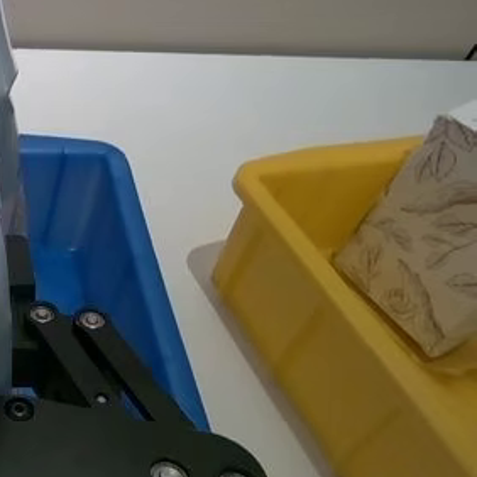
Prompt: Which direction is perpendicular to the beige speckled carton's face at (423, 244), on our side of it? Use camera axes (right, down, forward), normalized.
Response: x=-0.72, y=0.17, z=-0.68

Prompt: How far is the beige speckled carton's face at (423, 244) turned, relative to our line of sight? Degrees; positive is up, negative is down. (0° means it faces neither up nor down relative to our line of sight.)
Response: -12

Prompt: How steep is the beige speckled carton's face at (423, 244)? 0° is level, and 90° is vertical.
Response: 86°

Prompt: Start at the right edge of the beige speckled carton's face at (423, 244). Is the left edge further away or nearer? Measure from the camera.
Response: further away

